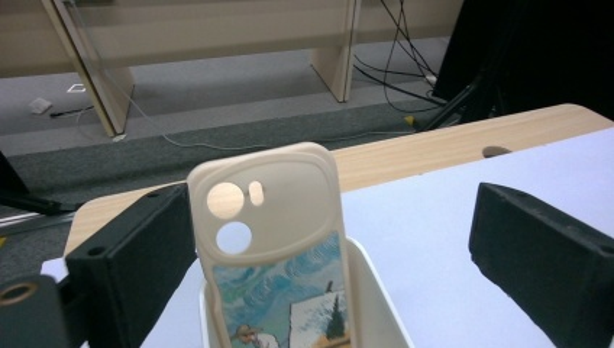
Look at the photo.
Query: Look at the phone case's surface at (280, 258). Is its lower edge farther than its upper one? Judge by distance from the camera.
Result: yep
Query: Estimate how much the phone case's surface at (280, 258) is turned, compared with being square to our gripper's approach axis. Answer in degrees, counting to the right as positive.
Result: 17
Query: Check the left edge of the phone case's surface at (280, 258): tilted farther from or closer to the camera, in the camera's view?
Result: closer to the camera
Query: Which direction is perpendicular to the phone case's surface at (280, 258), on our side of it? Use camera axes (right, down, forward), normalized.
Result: [0.30, 0.21, -0.93]
